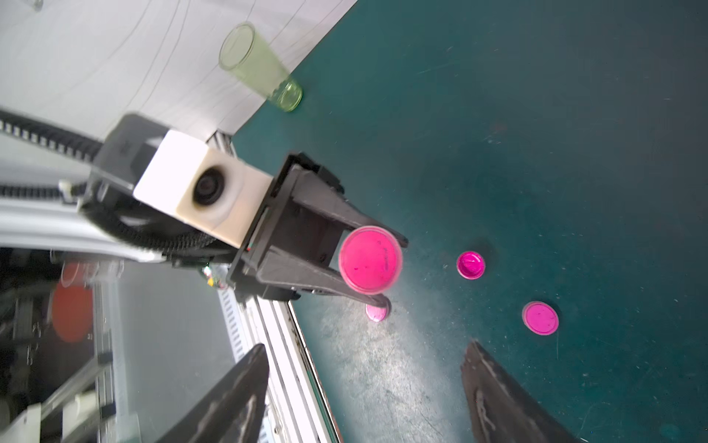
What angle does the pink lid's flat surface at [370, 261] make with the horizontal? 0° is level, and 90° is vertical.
20 degrees
